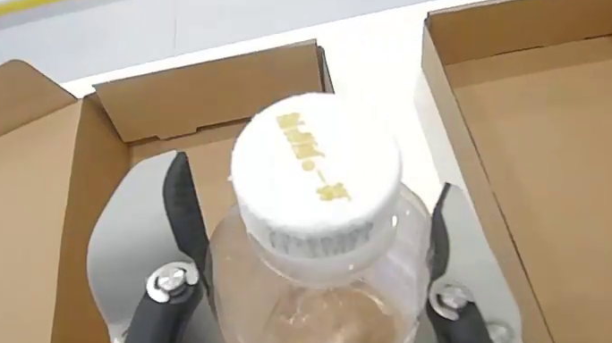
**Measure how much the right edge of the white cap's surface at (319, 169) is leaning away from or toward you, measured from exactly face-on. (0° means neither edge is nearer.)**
4° toward me.

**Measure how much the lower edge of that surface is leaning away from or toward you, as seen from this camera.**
36° toward me.

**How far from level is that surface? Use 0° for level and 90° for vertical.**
5°.

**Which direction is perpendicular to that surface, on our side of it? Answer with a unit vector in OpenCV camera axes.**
[-0.08, -0.58, -0.81]

